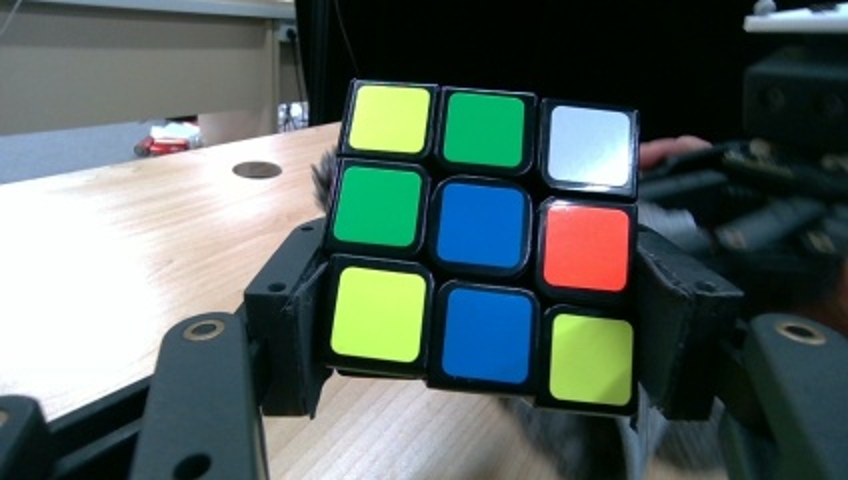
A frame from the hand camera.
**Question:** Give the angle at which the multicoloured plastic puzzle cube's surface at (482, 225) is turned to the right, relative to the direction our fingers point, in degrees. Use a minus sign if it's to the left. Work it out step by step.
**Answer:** Normal (right, down, forward): (-0.04, -0.21, -0.98)
Fingers: (0.00, -0.30, 0.95)
Result: -2

